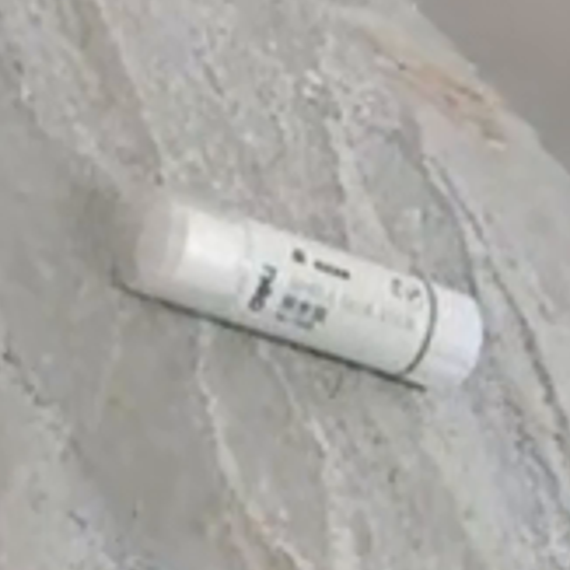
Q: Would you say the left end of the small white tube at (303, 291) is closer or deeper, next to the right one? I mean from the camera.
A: closer
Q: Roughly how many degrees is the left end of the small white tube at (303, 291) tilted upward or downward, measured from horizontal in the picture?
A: upward by 18 deg
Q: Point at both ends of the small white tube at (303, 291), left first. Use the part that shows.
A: (129, 235) and (482, 350)
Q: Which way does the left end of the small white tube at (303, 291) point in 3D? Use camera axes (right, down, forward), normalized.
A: x=-0.85, y=-0.25, z=-0.47
